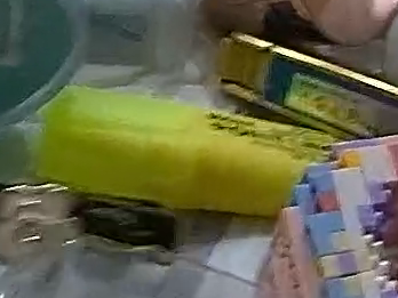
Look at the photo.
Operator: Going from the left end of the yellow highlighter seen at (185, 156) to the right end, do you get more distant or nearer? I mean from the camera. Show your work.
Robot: Ends: right (331, 176); left (37, 136)
Axis, left to right (right, down, forward): [0.95, 0.13, 0.30]
Result: more distant
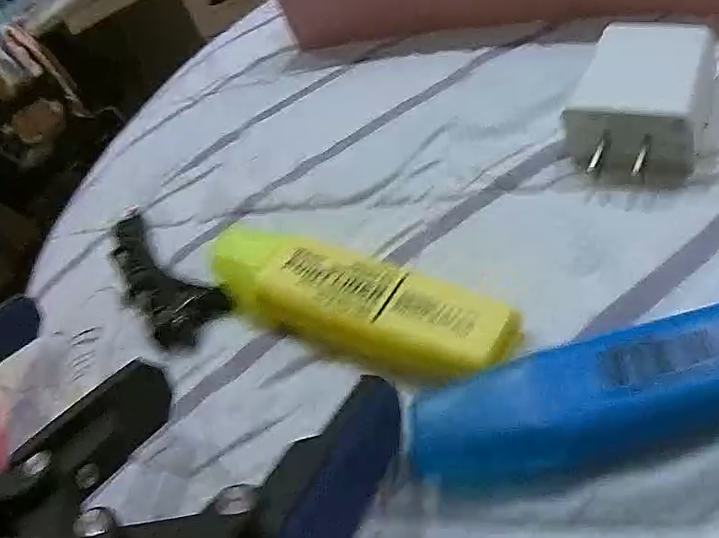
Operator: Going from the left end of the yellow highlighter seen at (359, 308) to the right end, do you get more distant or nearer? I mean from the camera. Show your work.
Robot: Ends: right (514, 352); left (209, 255)
Axis, left to right (right, down, forward): [0.78, 0.20, -0.60]
Result: nearer
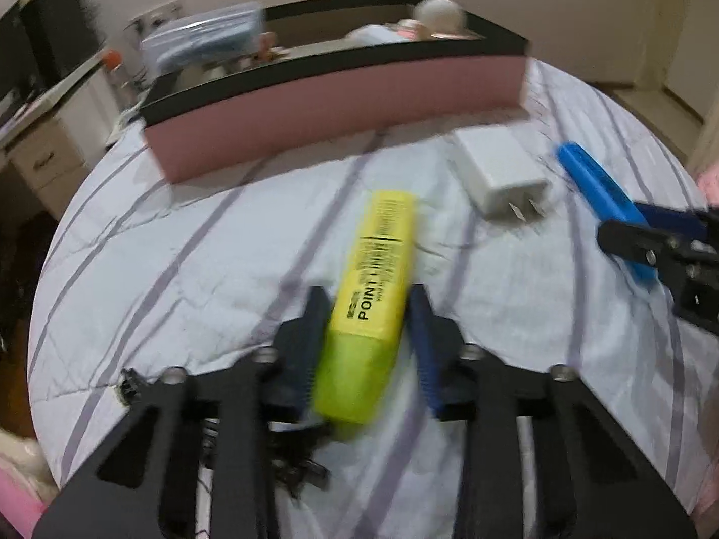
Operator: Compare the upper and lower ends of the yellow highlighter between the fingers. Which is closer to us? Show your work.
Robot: Ends: lower (341, 420); upper (395, 190)
Axis, upper to lower (right, down, forward): [-0.23, 0.85, -0.48]
Result: lower
